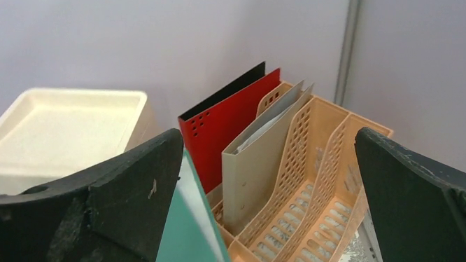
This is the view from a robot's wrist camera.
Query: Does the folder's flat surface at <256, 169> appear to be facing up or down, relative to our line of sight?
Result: down
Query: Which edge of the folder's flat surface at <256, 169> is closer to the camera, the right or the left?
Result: left
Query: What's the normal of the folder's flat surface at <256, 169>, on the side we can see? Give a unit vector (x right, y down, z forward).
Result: x=0.69, y=0.50, z=-0.52
